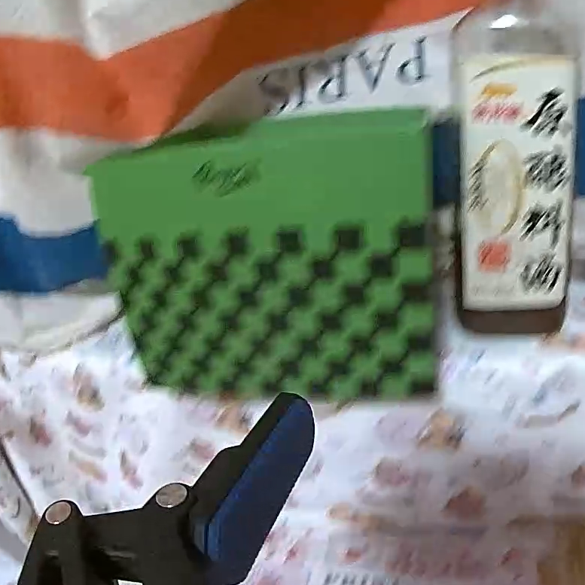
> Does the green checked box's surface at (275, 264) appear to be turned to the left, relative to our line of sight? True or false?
true
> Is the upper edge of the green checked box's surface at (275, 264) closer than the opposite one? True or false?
true
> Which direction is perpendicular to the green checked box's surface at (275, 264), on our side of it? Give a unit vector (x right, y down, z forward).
x=-0.27, y=0.45, z=-0.85
